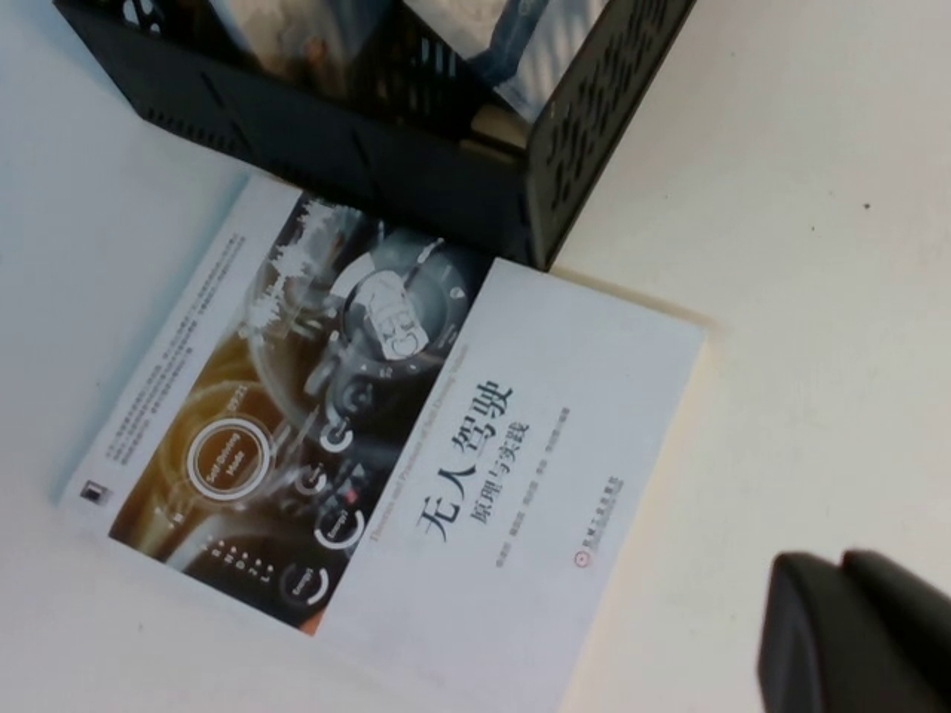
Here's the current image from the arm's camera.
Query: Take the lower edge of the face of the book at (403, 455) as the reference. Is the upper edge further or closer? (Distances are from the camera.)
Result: further
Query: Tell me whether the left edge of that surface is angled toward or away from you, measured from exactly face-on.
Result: away from me
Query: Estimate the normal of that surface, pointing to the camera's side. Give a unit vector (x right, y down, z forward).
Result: (-0.15, -0.38, -0.91)
